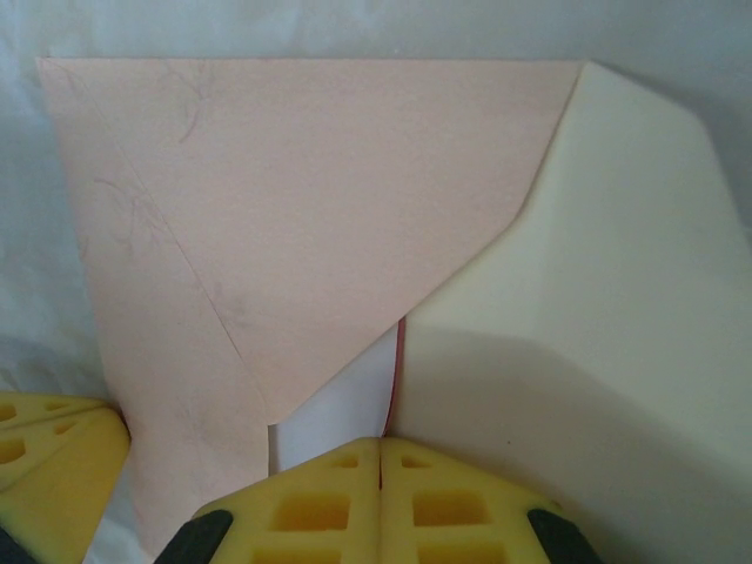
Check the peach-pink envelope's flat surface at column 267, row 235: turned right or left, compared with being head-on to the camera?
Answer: left
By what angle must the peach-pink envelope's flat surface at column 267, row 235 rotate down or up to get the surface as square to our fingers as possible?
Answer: turn it 5° down
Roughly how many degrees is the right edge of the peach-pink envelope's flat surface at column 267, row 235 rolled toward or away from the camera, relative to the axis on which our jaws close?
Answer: 27° toward
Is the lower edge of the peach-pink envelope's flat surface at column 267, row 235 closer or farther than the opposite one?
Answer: farther
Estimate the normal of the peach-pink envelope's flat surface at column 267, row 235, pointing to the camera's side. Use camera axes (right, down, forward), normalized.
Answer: (-0.45, 0.31, -0.84)
